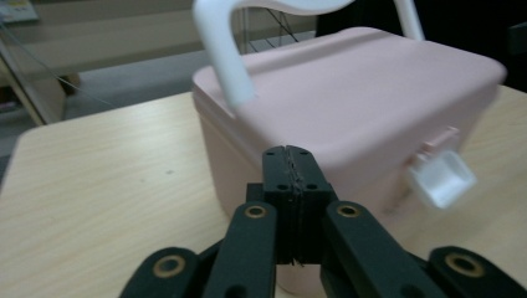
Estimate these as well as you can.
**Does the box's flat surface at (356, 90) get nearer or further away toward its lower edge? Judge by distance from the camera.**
Nearer

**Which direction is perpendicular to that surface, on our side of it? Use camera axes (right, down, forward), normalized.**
x=0.00, y=-0.76, z=-0.65

